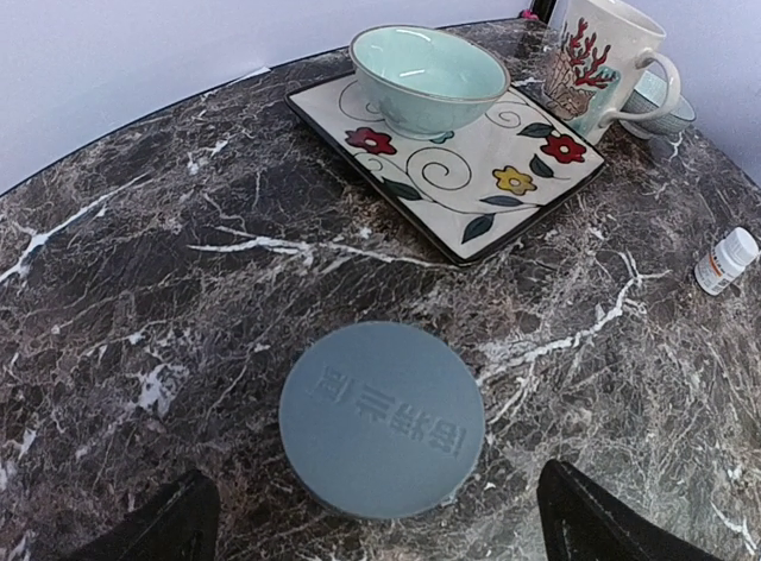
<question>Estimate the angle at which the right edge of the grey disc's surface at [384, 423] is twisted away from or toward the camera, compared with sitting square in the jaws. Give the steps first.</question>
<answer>Normal (right, down, forward): (0.11, -0.54, -0.83)
Line between the fingertips: (1.00, -0.02, 0.01)
Result: 6 deg away from the camera</answer>
